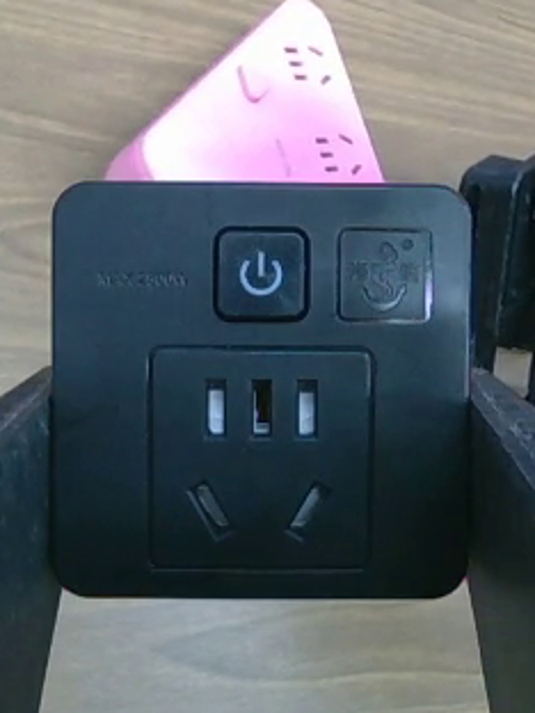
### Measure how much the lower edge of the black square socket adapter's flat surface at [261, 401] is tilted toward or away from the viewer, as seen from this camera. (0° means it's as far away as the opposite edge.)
away from the viewer by 5 degrees

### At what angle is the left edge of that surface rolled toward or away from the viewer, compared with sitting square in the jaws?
toward the viewer by 2 degrees

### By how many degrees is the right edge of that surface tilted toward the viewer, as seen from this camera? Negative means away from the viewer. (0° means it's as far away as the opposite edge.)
1

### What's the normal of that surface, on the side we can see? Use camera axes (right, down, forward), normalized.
[-0.01, 0.03, -1.00]

